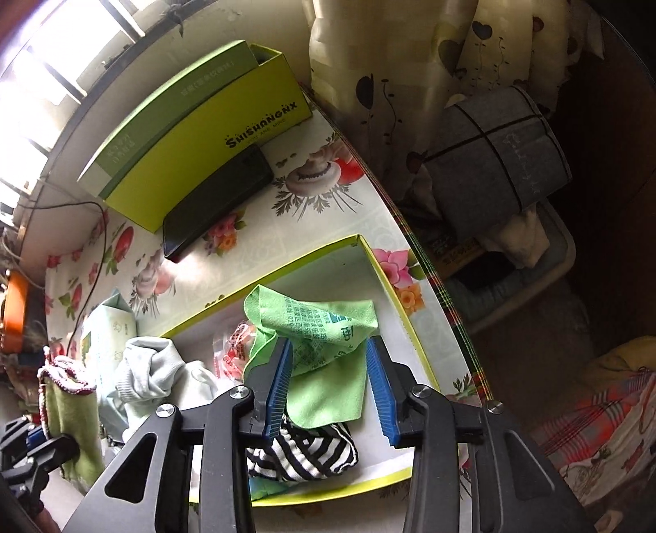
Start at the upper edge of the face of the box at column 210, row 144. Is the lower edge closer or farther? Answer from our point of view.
Farther.
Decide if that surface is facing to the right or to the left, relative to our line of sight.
To the right.
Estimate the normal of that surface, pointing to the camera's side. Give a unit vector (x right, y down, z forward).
x=0.44, y=0.79, z=-0.43
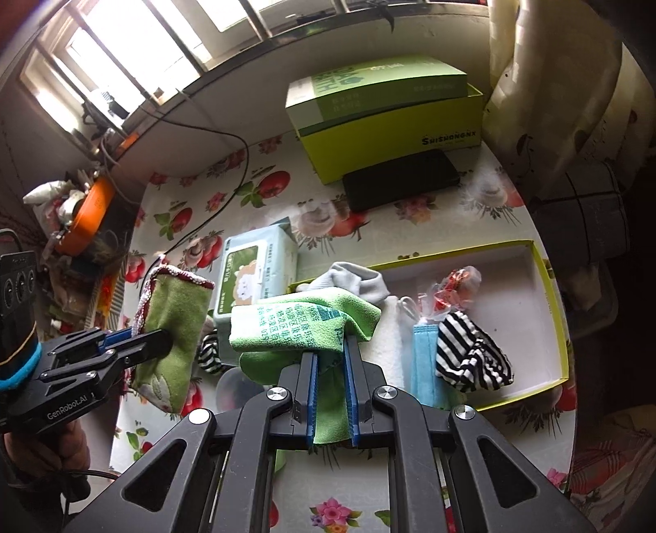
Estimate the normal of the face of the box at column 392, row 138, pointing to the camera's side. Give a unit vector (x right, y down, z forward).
x=0.12, y=0.86, z=-0.49
